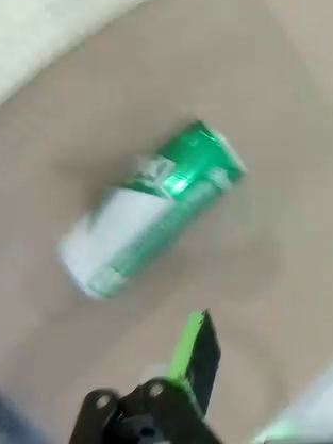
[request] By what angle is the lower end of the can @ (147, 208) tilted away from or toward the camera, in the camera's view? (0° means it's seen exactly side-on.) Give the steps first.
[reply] Ends: lower (76, 283); upper (222, 137)
Axis, upper to lower (right, down, forward): x=-0.71, y=0.70, z=0.06
Result: 4 deg away
